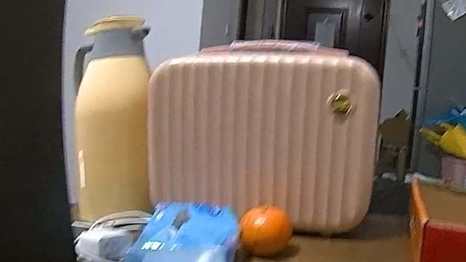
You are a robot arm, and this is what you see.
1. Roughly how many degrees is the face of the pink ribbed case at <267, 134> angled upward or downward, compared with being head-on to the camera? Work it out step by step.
Normal (right, down, forward): x=-0.25, y=0.11, z=-0.96
Result: 7° down
